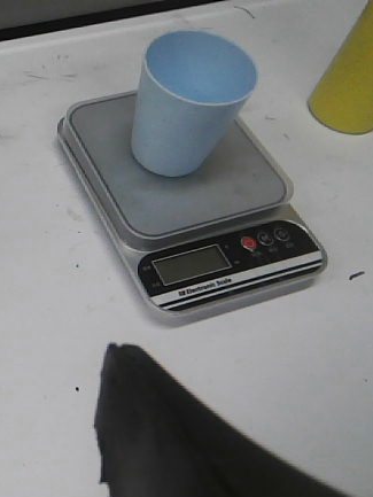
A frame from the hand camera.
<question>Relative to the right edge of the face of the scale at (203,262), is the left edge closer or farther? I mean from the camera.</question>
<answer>Closer.</answer>
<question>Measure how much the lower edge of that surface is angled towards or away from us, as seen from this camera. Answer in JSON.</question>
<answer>{"direction": "towards", "degrees": 29}</answer>
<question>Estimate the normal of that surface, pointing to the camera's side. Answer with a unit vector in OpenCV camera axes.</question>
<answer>(0.35, -0.48, -0.81)</answer>
